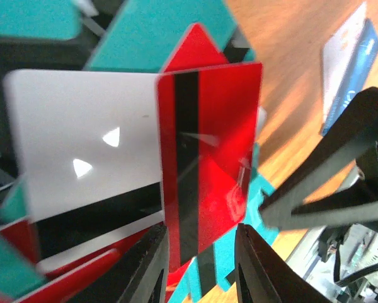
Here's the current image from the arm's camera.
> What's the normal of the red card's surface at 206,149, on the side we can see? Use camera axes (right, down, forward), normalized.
(0.65, 0.35, -0.67)
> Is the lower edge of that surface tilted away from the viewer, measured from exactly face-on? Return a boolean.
True
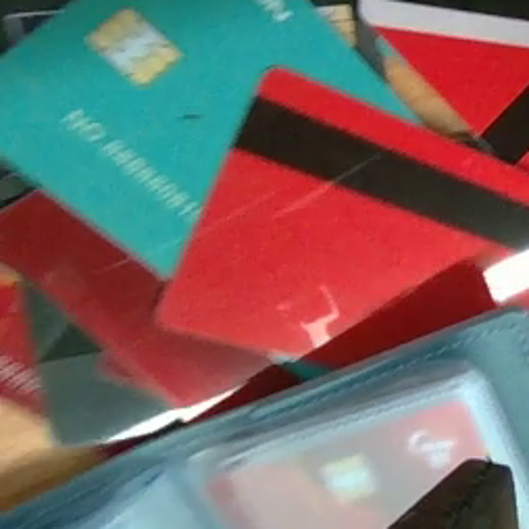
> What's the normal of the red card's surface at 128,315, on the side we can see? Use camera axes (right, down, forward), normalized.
(0.05, 0.36, -0.93)
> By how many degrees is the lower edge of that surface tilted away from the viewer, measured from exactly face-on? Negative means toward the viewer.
24
